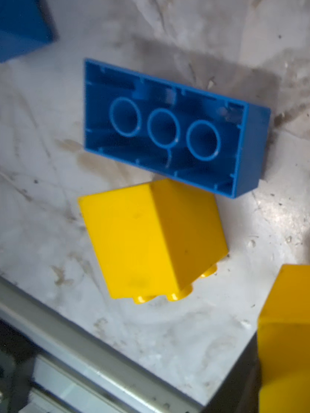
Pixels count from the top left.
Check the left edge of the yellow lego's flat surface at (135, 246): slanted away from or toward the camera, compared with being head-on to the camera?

away from the camera

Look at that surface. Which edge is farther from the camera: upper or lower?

the lower edge

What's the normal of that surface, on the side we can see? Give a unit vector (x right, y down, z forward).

x=-0.69, y=0.25, z=-0.68

